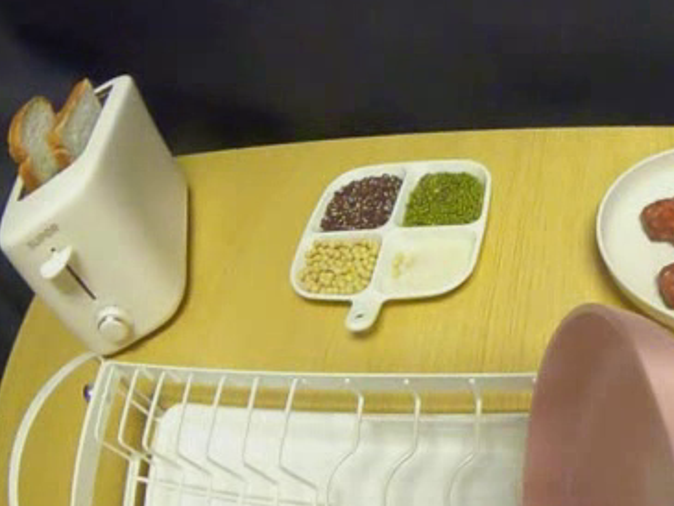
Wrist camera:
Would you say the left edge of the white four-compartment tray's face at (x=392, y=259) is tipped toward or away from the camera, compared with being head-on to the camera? away from the camera
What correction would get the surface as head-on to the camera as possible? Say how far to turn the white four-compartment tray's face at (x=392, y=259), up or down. turn it 41 deg down
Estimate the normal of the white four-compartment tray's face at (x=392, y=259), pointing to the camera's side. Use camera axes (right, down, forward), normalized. [-0.40, -0.63, -0.67]
